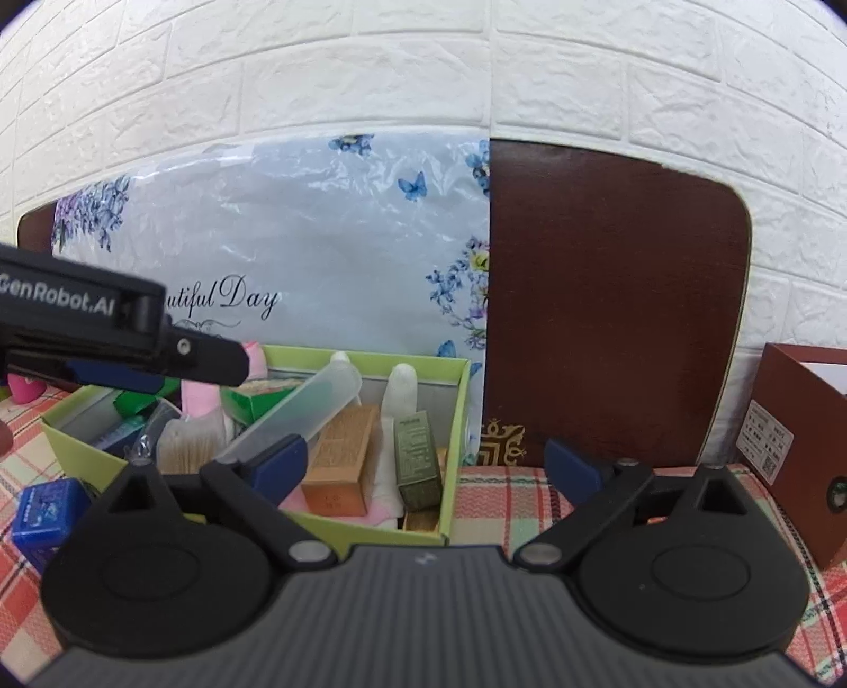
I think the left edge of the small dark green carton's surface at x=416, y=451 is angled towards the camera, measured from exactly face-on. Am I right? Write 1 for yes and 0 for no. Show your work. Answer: Normal (right, down, forward): x=-0.23, y=-0.86, z=-0.45
Result: 0
